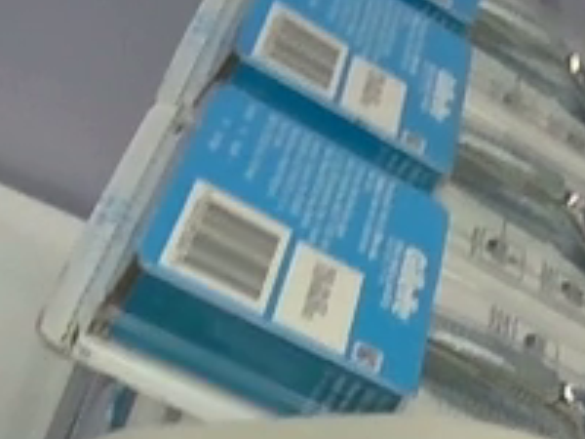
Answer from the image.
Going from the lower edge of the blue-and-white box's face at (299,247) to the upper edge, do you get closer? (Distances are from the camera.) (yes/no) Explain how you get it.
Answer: Normal (right, down, forward): [0.41, -0.68, -0.60]
Result: no
